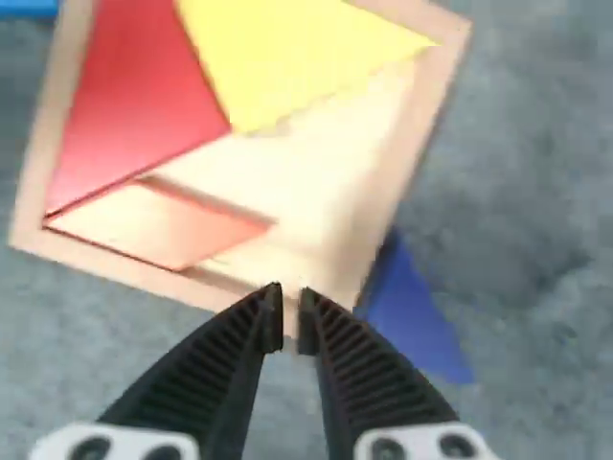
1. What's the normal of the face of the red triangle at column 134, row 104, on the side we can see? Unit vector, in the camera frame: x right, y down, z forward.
[0.01, 0.22, -0.98]
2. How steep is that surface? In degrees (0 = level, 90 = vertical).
1 deg
